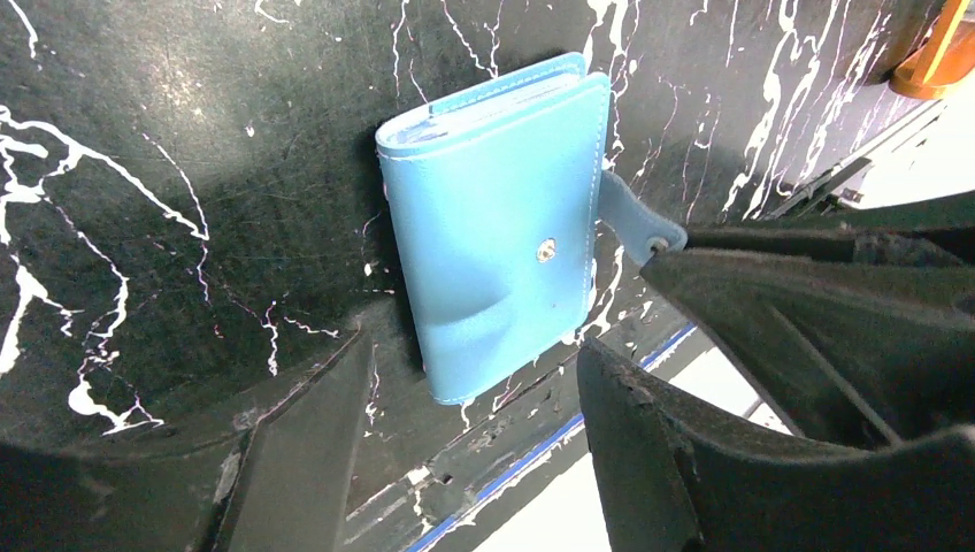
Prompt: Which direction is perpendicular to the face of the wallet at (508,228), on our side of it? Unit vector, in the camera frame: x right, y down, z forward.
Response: [0.58, 0.51, -0.63]

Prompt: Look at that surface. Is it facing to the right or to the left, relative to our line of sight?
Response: right

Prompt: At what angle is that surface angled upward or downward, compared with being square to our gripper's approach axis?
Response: 12 deg up

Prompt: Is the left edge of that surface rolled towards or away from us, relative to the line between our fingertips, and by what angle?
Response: 35 deg towards

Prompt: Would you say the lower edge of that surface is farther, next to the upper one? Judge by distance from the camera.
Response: yes

